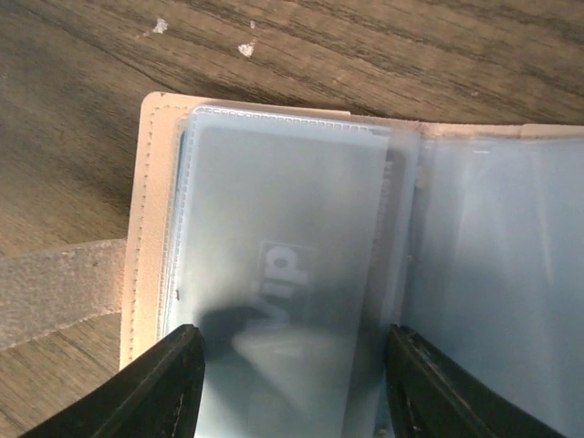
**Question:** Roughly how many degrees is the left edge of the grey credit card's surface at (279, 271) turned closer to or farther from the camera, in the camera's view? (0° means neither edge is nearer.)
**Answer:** farther by 10°

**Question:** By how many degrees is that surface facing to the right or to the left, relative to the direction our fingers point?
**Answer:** left by 8°

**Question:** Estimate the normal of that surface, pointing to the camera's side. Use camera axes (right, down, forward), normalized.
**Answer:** x=-0.14, y=0.03, z=-0.99

